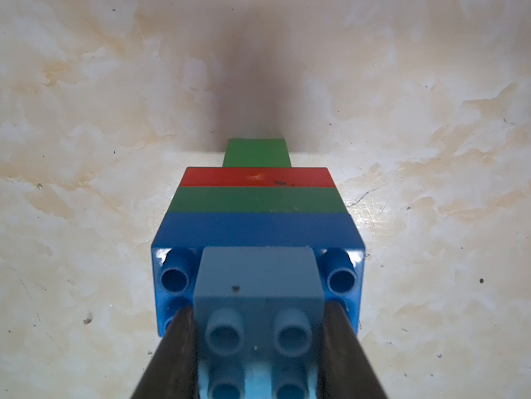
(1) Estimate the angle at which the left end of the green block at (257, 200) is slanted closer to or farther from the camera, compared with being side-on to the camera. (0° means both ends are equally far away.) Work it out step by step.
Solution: Ends: left (168, 199); right (347, 201)
Axis, right to left (right, down, forward): (-1.00, -0.01, 0.00)
Result: 1 degree farther from the camera.
